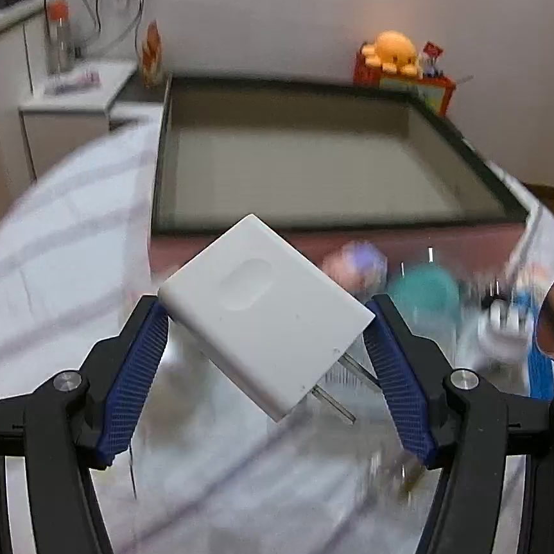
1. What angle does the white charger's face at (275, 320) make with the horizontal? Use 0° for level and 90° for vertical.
15°.
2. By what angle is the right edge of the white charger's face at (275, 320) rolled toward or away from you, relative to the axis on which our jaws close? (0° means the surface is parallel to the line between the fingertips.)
1° away from me.
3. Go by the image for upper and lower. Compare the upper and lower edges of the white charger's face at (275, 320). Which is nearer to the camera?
The lower edge.
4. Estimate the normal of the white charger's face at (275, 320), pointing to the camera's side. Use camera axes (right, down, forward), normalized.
[0.06, -0.44, -0.89]
